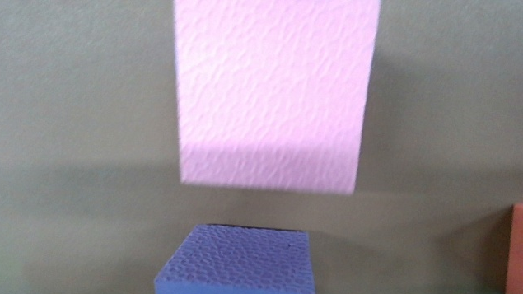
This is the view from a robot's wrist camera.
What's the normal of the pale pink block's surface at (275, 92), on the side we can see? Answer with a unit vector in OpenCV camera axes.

[-0.05, 0.18, -0.98]

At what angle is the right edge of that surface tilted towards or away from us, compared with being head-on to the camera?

Towards us by 1 degree

